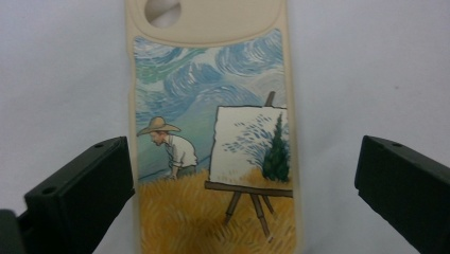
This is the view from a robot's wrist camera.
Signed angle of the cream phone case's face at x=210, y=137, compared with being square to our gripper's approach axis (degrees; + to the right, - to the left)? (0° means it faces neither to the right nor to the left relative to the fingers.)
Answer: 0
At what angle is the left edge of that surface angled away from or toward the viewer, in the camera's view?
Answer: Away by 3°
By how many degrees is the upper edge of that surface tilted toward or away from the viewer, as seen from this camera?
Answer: Away by 2°
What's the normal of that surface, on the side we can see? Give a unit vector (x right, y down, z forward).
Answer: (0.00, -0.07, -1.00)
